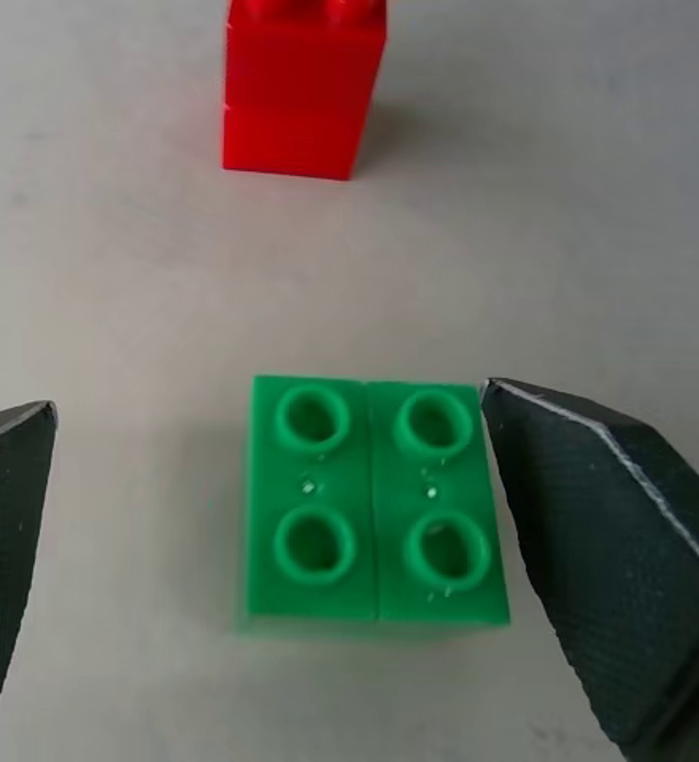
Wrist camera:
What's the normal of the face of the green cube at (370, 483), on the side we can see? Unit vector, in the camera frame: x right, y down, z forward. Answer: (0.16, -0.42, -0.90)
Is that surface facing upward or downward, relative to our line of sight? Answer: upward
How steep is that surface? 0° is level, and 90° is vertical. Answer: 1°
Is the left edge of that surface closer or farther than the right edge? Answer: closer
